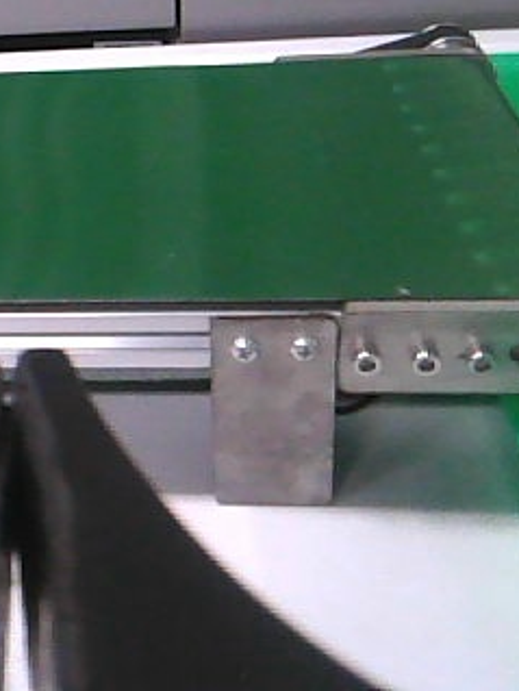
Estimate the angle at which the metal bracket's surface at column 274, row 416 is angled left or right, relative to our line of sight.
4° right
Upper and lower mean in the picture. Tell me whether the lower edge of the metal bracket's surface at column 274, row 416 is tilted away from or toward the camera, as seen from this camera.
away
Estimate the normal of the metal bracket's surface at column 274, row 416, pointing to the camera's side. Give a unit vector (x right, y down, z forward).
(0.05, 0.63, -0.78)
